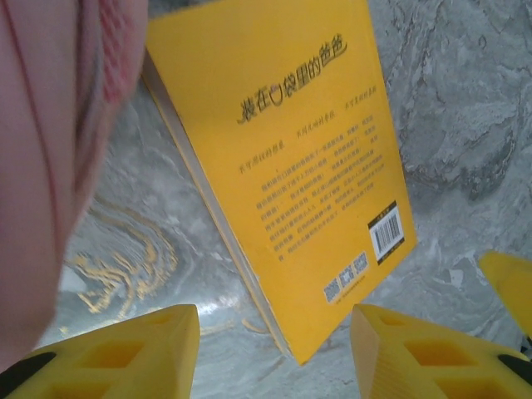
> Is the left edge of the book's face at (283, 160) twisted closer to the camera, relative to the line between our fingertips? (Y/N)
Y
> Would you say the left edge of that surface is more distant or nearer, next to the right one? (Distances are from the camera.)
Nearer
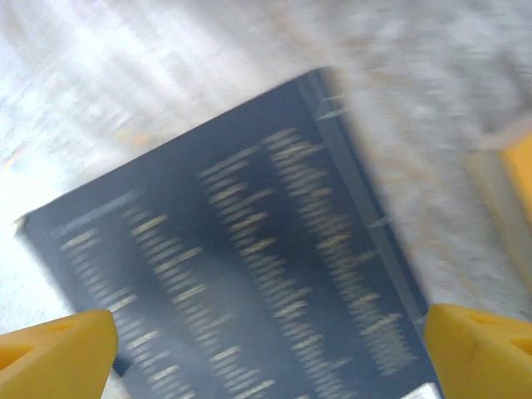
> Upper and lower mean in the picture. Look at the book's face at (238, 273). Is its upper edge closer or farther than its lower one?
Closer
